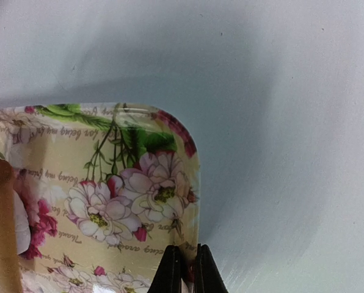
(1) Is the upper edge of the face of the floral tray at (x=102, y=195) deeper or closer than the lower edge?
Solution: closer
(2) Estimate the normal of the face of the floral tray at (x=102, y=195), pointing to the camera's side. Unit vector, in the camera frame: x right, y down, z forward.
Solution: [-0.06, 0.13, -0.99]
